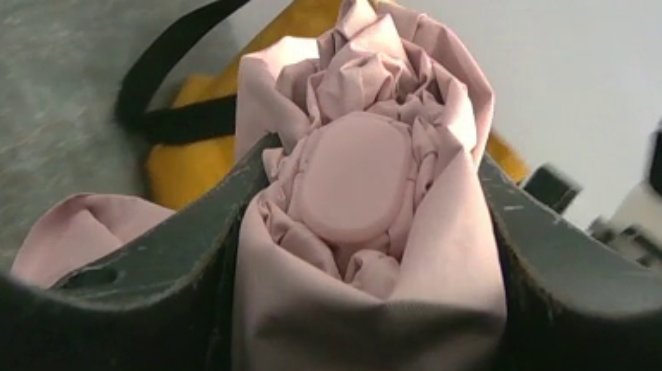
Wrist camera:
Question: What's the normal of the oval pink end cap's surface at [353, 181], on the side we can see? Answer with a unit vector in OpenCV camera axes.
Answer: (-0.16, -0.53, -0.83)

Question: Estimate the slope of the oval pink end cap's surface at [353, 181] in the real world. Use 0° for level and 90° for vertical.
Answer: 73°

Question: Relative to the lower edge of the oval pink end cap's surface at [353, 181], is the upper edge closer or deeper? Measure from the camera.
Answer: deeper

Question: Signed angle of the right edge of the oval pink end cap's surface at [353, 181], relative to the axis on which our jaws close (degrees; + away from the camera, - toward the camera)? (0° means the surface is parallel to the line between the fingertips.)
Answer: -6

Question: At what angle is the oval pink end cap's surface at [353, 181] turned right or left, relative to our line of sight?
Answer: 9° left

